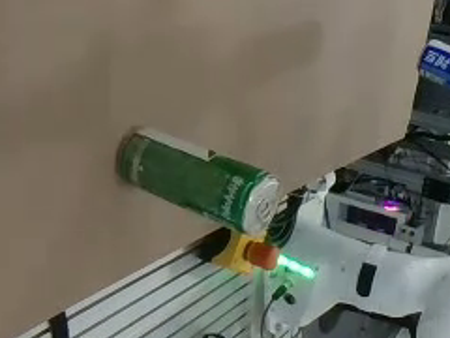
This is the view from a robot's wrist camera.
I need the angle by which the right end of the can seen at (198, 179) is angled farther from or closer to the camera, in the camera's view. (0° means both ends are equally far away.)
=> 32 deg closer
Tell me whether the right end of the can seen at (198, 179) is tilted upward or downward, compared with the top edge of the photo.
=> Down
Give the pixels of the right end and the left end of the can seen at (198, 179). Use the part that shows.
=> (276, 209) and (120, 148)
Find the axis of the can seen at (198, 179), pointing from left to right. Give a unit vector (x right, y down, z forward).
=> [0.82, 0.30, -0.49]
